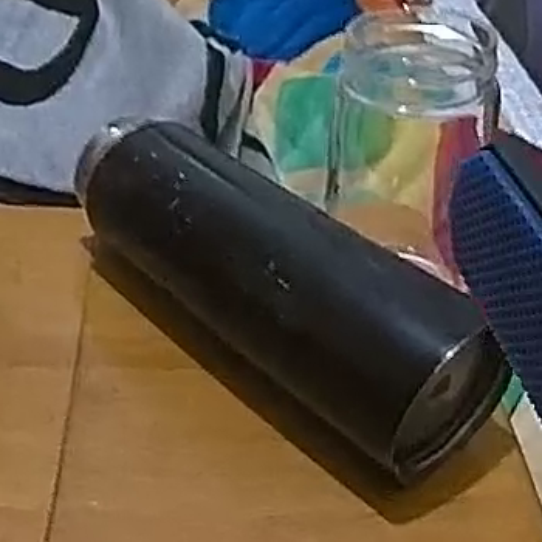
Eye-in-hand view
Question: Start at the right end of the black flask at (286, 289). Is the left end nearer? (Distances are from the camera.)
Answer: no

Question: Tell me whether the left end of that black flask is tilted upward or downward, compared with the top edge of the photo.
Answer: upward

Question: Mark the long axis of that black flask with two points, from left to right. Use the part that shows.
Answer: (93, 142) and (482, 428)

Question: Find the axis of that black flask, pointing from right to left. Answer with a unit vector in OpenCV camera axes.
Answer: [-0.63, -0.48, 0.61]

